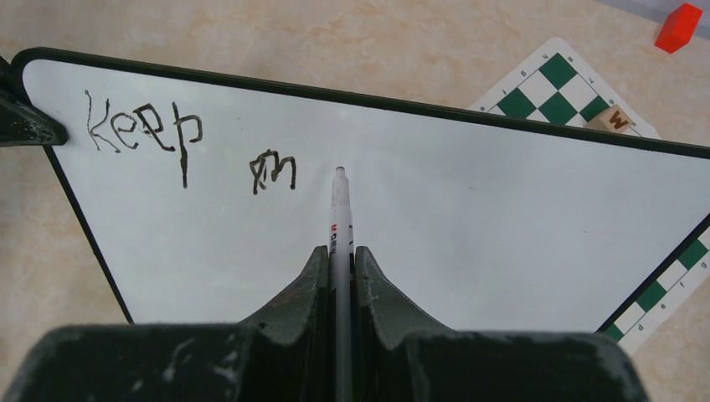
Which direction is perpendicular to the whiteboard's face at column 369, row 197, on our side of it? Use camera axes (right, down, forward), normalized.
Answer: (-0.08, 0.60, -0.79)
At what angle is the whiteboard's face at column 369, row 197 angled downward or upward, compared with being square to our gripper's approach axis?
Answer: up by 12 degrees
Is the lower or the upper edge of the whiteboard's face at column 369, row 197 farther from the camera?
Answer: lower
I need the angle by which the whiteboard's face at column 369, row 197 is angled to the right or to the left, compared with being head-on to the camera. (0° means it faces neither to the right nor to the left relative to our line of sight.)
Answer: left by 3 degrees
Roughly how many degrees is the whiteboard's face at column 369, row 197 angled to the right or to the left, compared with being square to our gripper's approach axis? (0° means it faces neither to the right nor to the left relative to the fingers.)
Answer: left by 5 degrees
